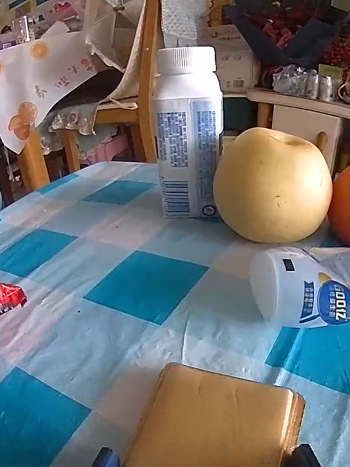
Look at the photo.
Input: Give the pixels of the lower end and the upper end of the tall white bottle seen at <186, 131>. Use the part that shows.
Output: <186, 218> and <187, 46>
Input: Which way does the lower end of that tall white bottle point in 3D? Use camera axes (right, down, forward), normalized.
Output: [0.03, 0.90, 0.44]
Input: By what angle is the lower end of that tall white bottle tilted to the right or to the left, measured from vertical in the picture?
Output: 1 deg to the left
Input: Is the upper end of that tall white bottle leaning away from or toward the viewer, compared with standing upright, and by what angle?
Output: 3 deg away from the viewer
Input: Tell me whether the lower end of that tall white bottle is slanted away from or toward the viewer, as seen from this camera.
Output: away from the viewer
